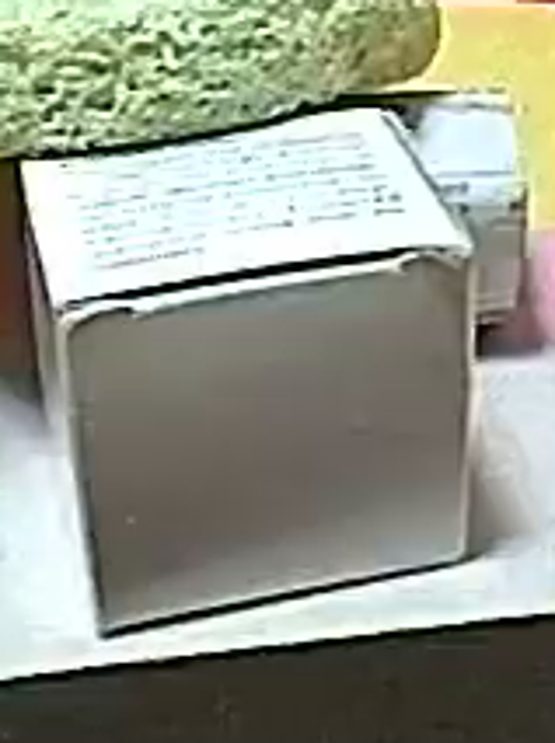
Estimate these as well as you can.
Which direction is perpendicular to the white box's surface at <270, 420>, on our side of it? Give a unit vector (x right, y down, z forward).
(0.22, 0.37, -0.90)
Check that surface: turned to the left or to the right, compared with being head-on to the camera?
To the right
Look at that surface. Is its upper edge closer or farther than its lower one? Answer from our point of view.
Closer
